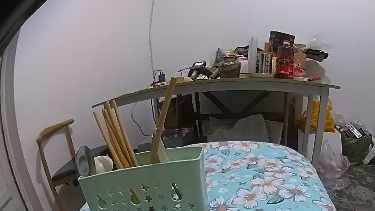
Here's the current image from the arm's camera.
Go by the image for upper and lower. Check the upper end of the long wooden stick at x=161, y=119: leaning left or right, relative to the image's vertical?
right

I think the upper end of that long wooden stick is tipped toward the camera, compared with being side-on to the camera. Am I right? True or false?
true

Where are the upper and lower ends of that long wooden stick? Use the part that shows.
x=174, y=77 and x=151, y=163

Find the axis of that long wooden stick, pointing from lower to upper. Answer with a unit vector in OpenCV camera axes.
[0.27, -0.95, -0.15]

